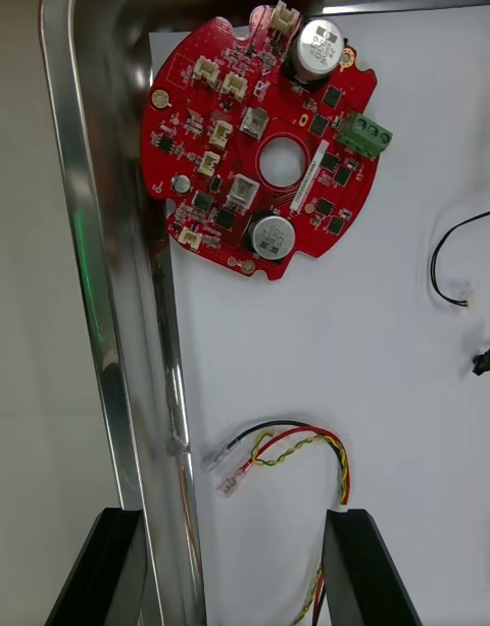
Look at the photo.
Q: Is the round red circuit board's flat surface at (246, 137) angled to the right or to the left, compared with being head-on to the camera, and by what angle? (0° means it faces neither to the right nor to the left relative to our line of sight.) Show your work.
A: Normal (right, down, forward): (0.13, 0.28, -0.95)
Result: To the right by 8 deg
